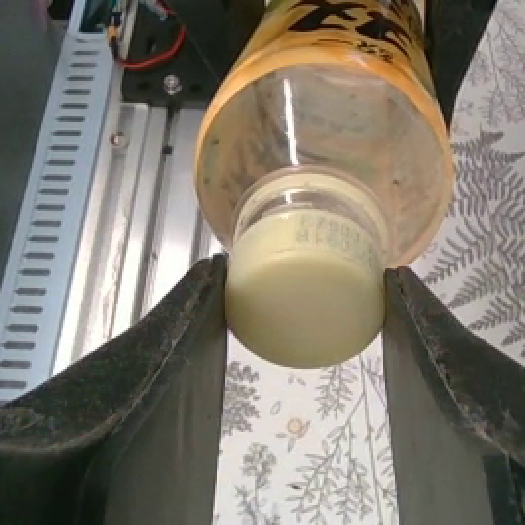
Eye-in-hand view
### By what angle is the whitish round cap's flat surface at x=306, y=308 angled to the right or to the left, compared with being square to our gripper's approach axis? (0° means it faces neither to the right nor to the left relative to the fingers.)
2 degrees to the right

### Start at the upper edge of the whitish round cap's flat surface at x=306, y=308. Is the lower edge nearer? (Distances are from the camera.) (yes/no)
no

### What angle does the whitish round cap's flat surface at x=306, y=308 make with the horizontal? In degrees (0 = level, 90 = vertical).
57 degrees

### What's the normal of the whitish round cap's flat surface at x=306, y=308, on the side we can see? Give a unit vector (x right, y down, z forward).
(-0.03, 0.56, -0.83)

